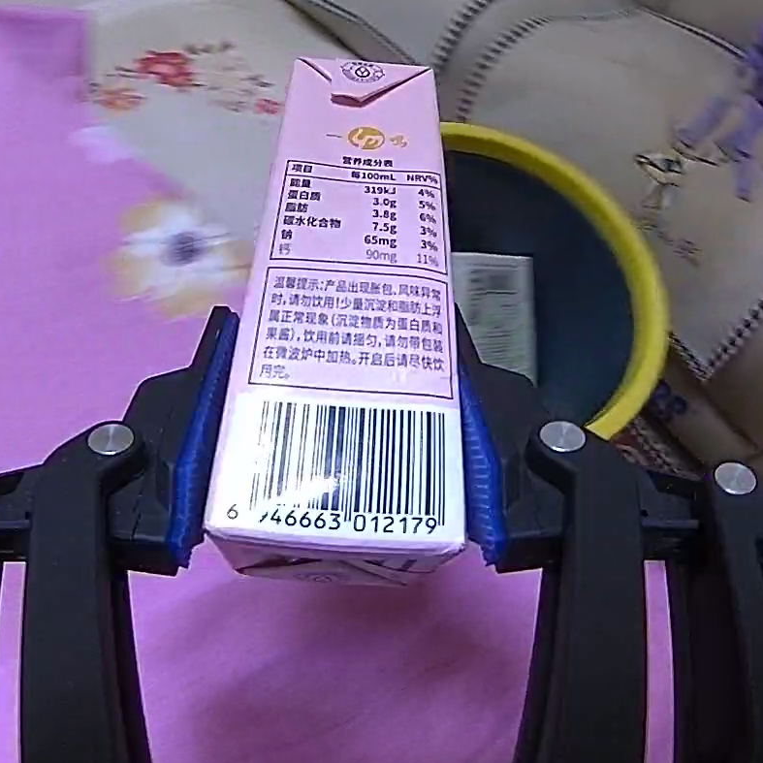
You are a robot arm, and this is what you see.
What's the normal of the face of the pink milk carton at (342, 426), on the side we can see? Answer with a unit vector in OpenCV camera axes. [0.09, -0.61, -0.79]
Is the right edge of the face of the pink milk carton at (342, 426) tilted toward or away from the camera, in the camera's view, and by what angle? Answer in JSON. {"direction": "away", "degrees": 3}
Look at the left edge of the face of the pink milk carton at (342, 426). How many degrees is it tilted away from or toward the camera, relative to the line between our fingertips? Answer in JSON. {"direction": "toward", "degrees": 1}
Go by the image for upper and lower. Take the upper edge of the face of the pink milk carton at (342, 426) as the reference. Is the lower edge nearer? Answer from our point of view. Yep.
